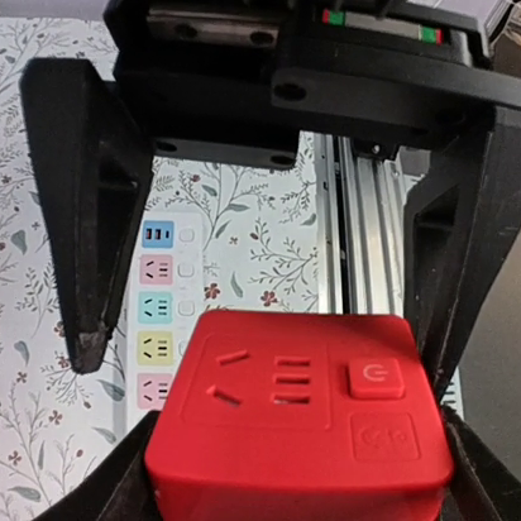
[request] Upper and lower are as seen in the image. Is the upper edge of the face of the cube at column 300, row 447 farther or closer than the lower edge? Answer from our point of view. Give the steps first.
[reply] Normal (right, down, forward): (-0.01, -0.87, -0.48)
Result: farther
